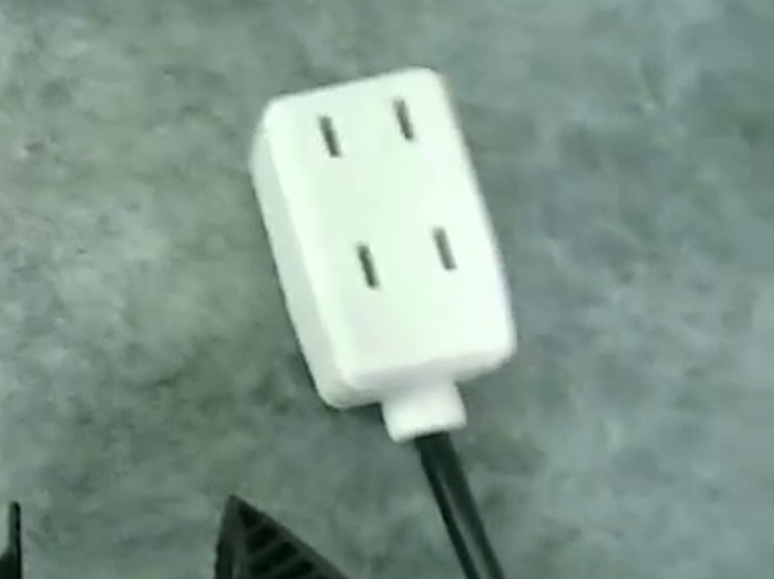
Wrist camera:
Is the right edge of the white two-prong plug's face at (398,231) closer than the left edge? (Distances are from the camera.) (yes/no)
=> No.
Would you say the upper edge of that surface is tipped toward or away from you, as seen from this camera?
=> Away.
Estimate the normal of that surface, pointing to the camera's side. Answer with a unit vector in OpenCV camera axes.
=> (0.21, -0.27, -0.94)
